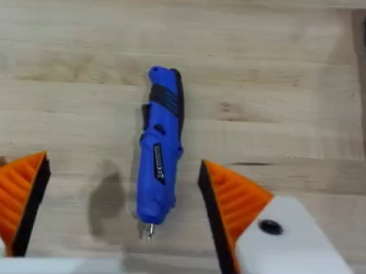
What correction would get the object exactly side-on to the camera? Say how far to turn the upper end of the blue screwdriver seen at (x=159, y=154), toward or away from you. turn it toward me by 14 degrees
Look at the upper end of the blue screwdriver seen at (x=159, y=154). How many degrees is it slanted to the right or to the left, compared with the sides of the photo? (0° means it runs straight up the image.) to the right by 6 degrees
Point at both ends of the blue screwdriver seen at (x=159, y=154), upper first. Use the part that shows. (x=168, y=67) and (x=150, y=243)
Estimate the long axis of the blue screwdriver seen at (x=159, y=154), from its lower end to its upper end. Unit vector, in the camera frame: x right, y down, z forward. x=0.08, y=-0.96, z=0.28
